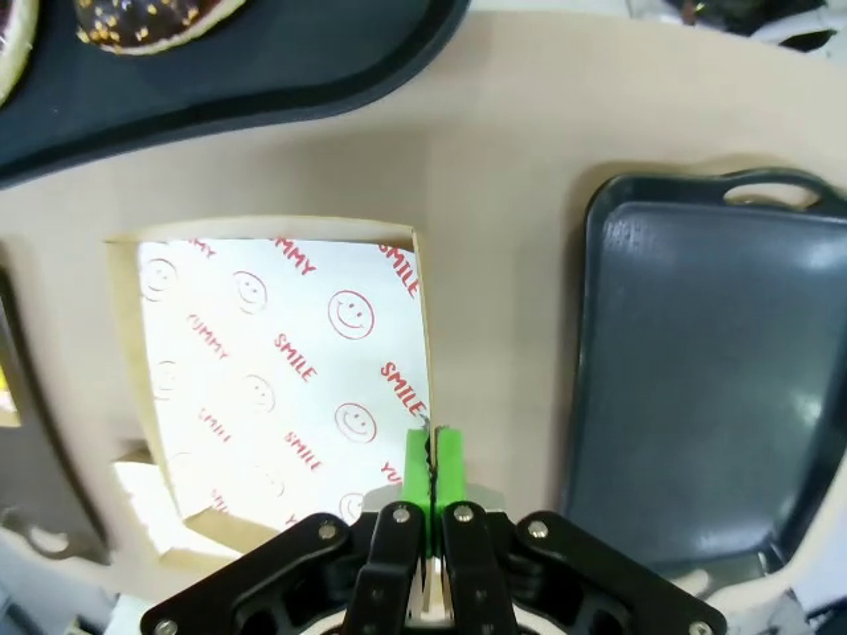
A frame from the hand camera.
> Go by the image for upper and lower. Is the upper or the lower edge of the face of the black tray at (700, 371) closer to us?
Upper.
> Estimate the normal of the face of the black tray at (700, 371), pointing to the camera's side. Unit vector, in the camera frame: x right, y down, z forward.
[-0.07, 0.35, -0.94]
